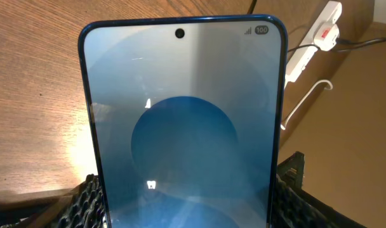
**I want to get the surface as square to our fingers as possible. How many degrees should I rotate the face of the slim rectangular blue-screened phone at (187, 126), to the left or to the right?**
turn it 1 degree to the right

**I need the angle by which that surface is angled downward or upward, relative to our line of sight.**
18 degrees downward

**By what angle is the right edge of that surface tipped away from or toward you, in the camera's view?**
2 degrees toward me

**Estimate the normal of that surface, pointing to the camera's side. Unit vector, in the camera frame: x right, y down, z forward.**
x=0.00, y=0.25, z=-0.97

